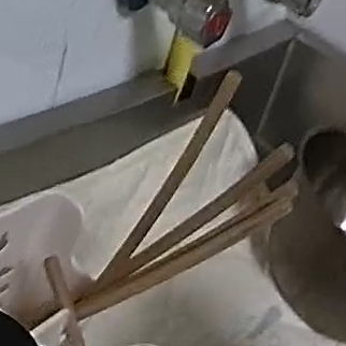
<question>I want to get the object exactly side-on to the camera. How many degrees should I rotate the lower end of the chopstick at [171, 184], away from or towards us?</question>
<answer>Turn it towards us by 27 degrees</answer>
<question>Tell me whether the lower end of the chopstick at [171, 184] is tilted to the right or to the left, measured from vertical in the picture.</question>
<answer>Left</answer>
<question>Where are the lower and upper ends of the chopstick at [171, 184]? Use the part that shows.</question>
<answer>[98, 290] and [236, 72]</answer>
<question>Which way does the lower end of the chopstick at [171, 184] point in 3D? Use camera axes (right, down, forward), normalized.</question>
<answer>x=-0.48, y=0.76, z=0.43</answer>
